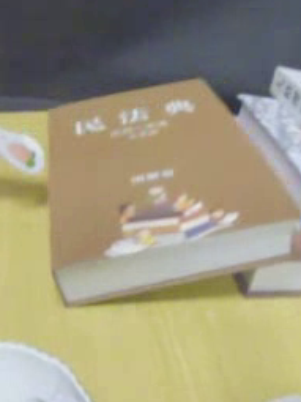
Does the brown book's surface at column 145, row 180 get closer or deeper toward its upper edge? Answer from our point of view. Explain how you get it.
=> Normal (right, down, forward): [-0.13, -0.79, -0.60]
Result: Deeper
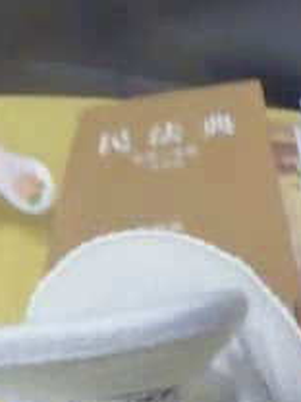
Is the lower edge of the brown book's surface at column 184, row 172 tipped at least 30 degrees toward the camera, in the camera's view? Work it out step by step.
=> Normal (right, down, forward): [-0.21, -0.74, -0.64]
Result: Yep
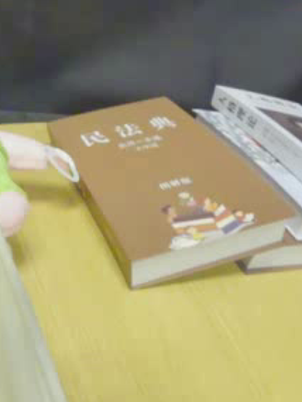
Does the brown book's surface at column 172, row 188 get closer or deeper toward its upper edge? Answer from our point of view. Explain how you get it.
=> Normal (right, down, forward): [0.00, -0.77, -0.64]
Result: Deeper
